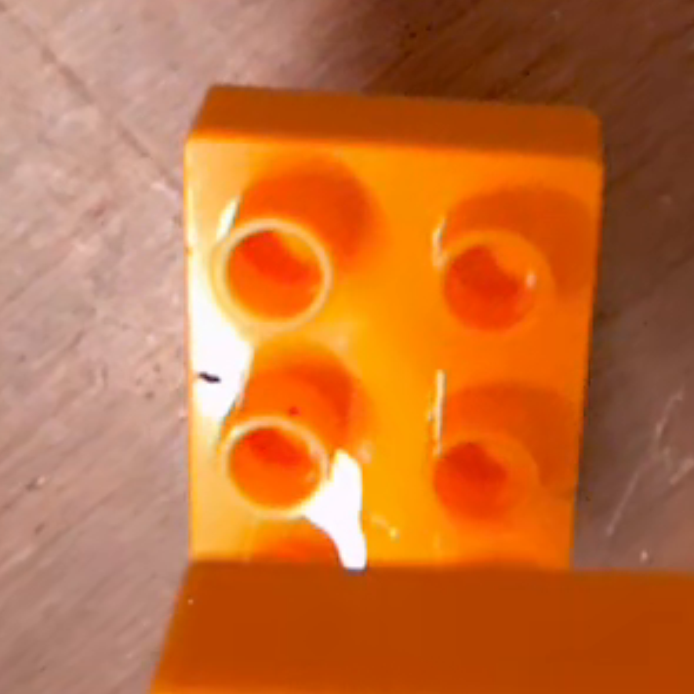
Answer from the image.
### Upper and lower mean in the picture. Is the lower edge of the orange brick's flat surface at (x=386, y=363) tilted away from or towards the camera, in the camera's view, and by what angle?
28 degrees away

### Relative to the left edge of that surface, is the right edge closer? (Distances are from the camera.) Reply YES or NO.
YES

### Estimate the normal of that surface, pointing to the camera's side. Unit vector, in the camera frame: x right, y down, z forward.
(-0.18, 0.46, -0.87)

